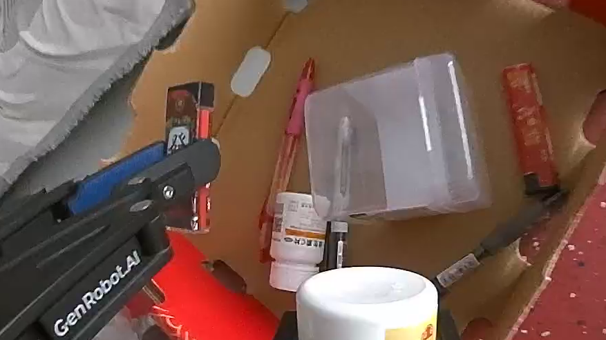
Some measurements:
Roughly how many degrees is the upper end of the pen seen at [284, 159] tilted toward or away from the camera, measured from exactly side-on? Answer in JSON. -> {"direction": "away", "degrees": 5}
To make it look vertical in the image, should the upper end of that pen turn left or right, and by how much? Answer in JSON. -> {"turn": "left", "degrees": 16}
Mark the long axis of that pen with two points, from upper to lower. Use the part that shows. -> [314, 58] and [257, 260]
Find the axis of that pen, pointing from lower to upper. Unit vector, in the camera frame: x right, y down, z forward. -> (0.26, -0.96, 0.06)
